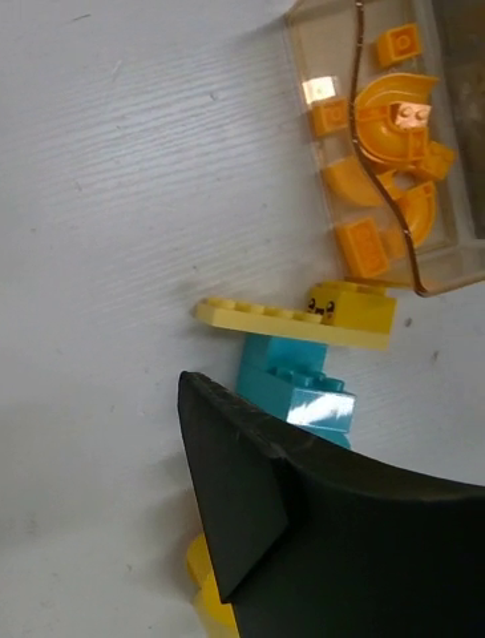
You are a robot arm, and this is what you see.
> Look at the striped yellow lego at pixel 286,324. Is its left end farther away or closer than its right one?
Closer
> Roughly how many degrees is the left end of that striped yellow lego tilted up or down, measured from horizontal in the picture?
11 degrees up
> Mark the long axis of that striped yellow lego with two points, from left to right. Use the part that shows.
196,307 and 389,343
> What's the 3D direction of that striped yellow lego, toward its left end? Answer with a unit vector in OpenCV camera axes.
[-0.92, -0.18, -0.34]
